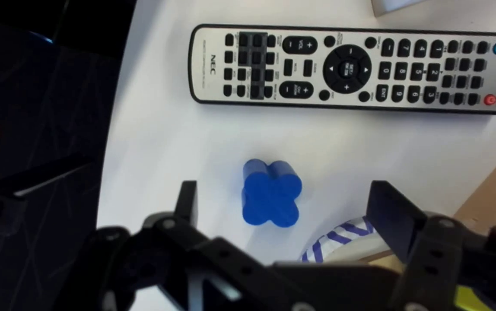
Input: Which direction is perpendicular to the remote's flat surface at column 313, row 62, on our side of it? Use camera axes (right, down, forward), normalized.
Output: [0.04, 0.19, -0.98]
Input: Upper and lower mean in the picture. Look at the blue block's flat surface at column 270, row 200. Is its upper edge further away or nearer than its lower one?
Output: Nearer
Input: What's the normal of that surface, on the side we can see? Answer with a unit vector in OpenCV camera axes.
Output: [0.04, 0.15, -0.99]
